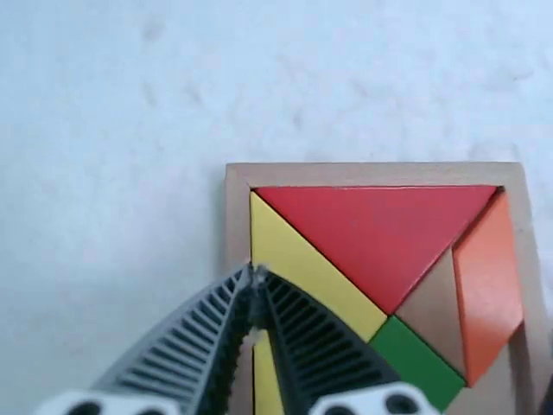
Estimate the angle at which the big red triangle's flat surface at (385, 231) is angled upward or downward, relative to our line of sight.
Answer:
up by 10°
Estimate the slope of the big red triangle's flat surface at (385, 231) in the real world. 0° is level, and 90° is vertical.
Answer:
4°
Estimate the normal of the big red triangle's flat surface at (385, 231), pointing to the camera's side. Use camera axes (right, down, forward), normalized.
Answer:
(0.06, -0.22, -0.97)
